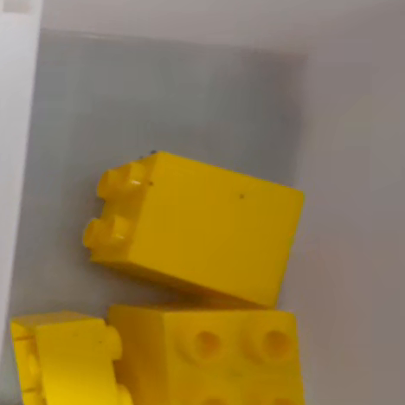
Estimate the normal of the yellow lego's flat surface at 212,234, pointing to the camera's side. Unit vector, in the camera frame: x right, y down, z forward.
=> x=0.44, y=-0.09, z=-0.89
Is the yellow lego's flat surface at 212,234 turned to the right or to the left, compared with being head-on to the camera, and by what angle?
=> 27° right
